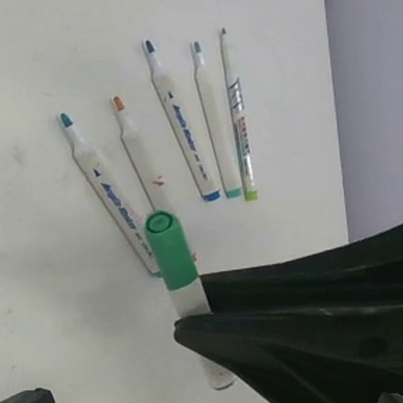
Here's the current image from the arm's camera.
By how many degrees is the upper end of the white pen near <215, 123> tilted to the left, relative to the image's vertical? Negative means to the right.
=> 16
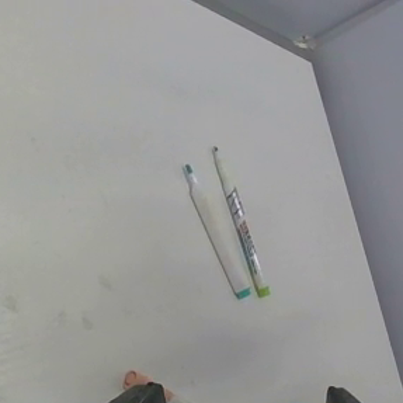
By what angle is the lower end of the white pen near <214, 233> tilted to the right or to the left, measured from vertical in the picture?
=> 25° right
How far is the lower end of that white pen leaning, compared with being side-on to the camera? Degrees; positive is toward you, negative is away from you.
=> -5
